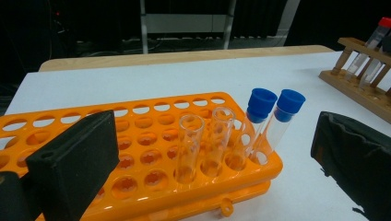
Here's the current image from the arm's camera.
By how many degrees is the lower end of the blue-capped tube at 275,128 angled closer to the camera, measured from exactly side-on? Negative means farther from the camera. -37
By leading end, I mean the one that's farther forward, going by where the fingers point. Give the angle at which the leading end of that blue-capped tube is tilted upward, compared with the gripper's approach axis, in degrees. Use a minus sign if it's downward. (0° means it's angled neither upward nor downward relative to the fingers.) -68
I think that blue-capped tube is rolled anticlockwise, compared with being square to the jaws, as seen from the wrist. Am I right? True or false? false
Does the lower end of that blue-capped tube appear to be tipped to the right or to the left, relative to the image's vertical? left
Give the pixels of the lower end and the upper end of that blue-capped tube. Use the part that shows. 255,162 and 297,92
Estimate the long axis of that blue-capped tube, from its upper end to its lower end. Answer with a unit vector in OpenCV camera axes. x=-0.17, y=0.76, z=0.63
